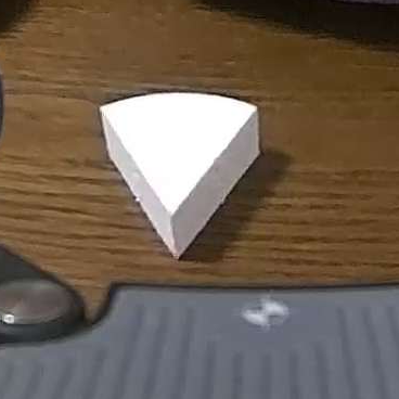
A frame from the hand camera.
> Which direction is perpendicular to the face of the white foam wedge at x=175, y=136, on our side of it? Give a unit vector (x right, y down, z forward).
(-0.07, -0.60, -0.79)
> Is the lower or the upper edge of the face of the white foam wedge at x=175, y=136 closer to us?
Lower
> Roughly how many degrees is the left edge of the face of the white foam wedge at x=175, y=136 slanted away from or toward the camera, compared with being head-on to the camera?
Away by 7 degrees
